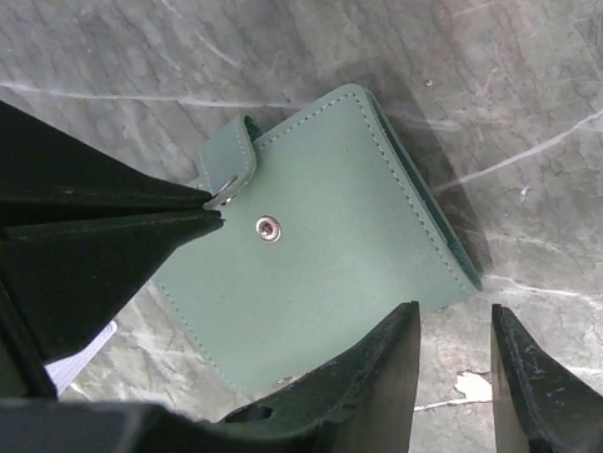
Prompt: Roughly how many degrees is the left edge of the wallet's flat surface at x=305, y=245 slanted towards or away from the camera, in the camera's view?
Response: Away from the camera by 24 deg

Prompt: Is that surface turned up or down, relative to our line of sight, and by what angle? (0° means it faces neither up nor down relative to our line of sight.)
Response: Down by 19 deg

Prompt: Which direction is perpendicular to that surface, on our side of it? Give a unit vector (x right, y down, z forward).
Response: x=-0.40, y=0.27, z=-0.88

